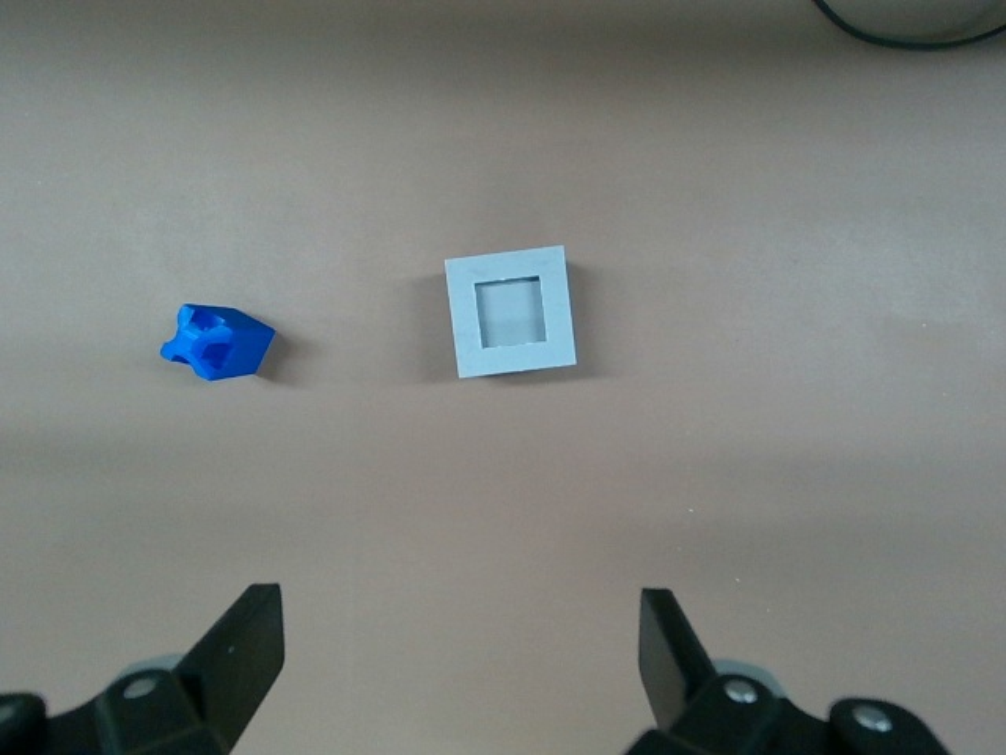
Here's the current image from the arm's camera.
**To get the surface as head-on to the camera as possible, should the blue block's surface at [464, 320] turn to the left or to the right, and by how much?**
Turn it to the right by 5 degrees.

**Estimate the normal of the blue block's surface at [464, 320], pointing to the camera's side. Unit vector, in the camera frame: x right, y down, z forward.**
x=-0.02, y=0.06, z=-1.00

